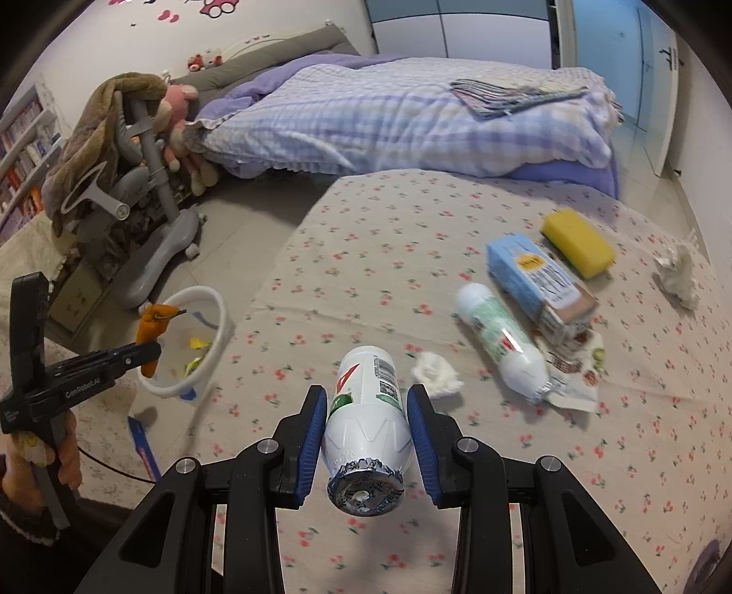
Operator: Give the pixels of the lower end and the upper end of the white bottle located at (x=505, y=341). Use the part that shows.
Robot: (x=543, y=399) and (x=464, y=285)
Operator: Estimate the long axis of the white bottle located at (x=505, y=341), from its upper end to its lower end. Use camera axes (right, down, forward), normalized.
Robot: (0.33, 0.68, -0.66)
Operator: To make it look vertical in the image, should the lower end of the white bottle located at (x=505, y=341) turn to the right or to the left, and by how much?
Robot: turn it 35 degrees left
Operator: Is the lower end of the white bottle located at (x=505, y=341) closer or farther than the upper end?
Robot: closer
